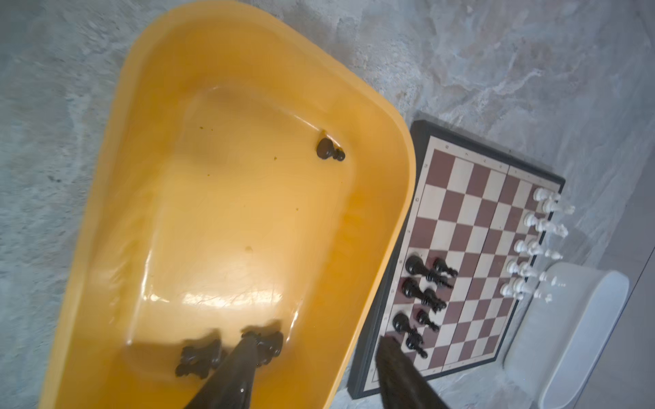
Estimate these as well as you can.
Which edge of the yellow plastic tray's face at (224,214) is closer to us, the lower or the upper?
upper
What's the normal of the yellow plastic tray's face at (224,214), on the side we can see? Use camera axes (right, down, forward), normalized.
[0.44, 0.21, -0.87]
